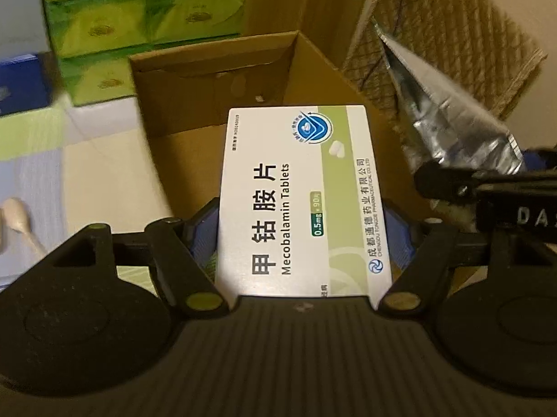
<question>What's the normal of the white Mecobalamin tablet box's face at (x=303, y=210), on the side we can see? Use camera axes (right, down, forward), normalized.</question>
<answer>(-0.05, -0.38, -0.92)</answer>
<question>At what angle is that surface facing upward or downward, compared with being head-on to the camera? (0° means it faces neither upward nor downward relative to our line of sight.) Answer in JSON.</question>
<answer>{"direction": "up", "degrees": 22}</answer>
